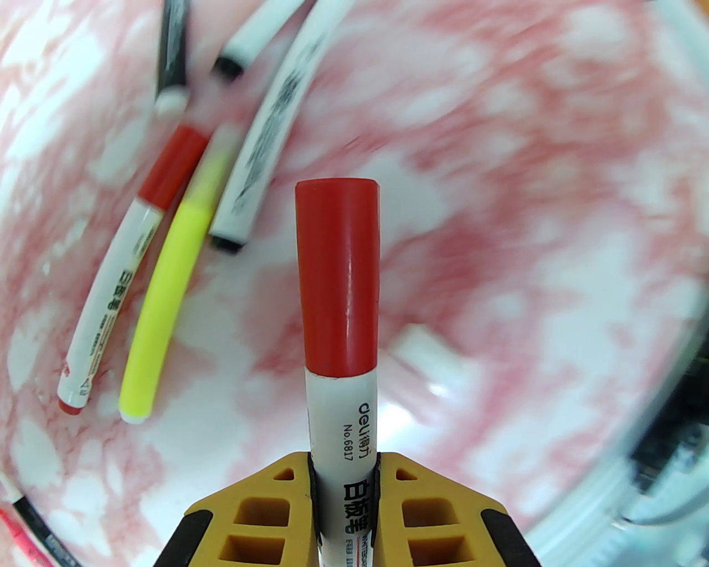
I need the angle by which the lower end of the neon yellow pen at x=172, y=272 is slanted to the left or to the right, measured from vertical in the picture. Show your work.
Ends: lower x=132, y=424; upper x=234, y=126
Result: To the left by 19°.
